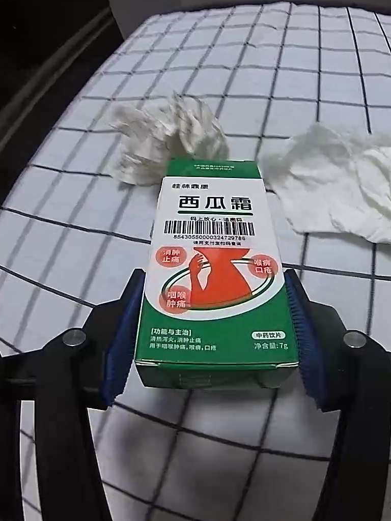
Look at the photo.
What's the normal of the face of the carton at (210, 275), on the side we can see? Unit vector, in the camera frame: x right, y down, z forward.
x=0.01, y=-0.65, z=-0.76
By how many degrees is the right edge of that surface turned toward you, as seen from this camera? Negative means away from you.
-3
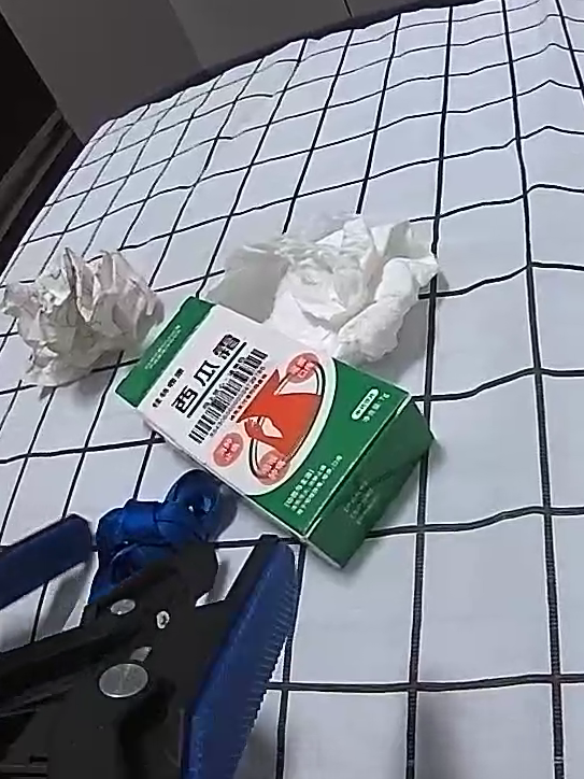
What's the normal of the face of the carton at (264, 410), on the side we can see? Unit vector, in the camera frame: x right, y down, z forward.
x=-0.48, y=-0.54, z=-0.69
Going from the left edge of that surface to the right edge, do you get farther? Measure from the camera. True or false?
False
